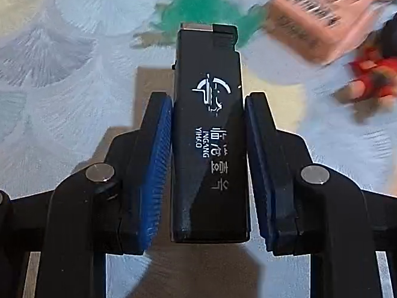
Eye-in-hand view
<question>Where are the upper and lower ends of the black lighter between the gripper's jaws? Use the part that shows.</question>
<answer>(208, 24) and (207, 244)</answer>
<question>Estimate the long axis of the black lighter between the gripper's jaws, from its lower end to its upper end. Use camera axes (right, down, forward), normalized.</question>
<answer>(0.02, -0.94, 0.34)</answer>
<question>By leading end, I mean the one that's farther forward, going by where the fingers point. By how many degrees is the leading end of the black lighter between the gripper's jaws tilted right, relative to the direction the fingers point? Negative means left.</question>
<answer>1</answer>
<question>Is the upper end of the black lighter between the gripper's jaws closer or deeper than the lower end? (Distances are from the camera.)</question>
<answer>deeper</answer>
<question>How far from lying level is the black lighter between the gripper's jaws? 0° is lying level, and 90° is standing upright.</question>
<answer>3°</answer>
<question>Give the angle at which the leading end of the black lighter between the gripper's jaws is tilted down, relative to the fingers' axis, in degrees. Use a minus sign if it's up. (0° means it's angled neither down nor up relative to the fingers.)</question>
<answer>-33</answer>
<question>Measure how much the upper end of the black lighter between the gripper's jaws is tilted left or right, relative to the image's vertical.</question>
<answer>0°</answer>
